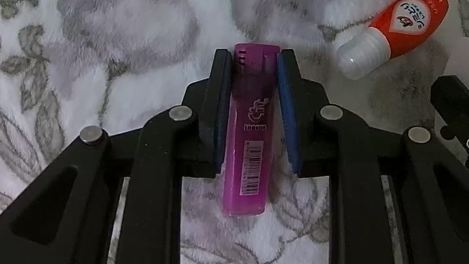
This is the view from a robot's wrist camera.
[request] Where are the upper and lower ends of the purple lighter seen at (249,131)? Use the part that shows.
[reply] (254,43) and (244,216)
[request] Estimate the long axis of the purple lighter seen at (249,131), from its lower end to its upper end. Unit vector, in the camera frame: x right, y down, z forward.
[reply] (0.06, -0.98, -0.21)
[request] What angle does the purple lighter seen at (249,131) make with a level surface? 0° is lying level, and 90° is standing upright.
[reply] 1°.
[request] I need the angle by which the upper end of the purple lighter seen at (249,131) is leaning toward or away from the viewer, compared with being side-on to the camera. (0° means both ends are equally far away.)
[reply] 13° toward.
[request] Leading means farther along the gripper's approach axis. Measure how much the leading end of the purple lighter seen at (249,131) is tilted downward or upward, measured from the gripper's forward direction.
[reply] 58° up.
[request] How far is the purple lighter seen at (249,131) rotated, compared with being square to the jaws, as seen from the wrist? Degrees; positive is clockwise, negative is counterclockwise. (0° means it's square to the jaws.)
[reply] 3
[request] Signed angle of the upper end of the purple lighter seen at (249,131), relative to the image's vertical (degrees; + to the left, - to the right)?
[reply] -3
